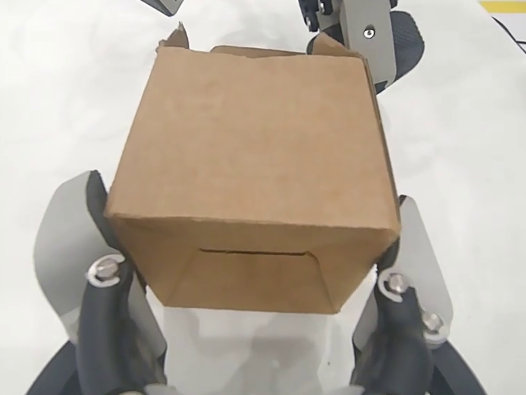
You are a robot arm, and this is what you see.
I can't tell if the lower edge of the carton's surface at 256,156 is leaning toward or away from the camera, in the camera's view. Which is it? toward
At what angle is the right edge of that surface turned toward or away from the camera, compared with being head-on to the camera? away by 2 degrees
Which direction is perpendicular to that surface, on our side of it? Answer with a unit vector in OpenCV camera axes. x=0.04, y=-0.54, z=-0.84
